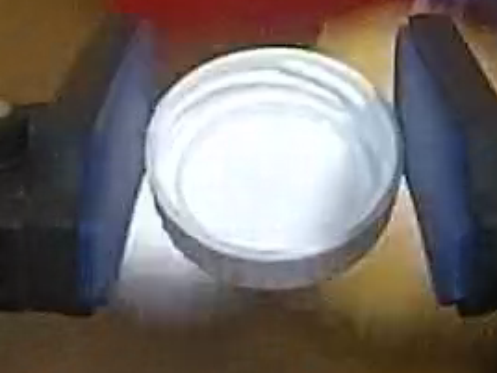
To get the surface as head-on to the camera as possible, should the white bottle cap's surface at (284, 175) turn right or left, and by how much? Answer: Turn it 3 degrees right
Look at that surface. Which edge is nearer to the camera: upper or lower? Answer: Lower
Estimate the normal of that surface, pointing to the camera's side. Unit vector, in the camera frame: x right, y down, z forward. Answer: [-0.08, -0.19, -0.98]
